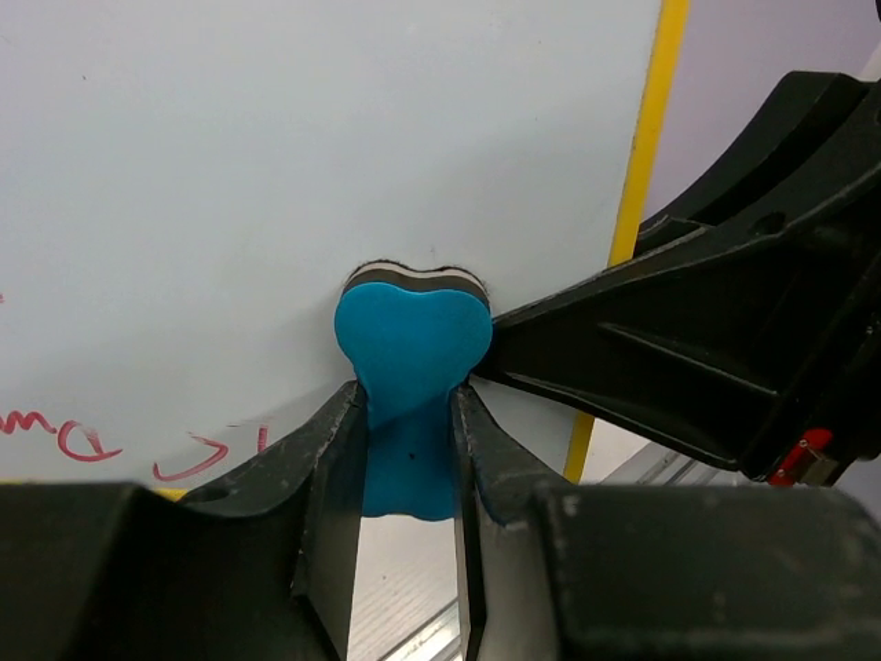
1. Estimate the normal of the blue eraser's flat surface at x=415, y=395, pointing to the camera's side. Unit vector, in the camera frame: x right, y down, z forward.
x=0.02, y=0.37, z=-0.93
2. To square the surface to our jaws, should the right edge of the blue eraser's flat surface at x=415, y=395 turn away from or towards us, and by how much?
turn it 1 deg towards us
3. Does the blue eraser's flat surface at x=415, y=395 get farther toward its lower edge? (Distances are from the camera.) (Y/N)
Y
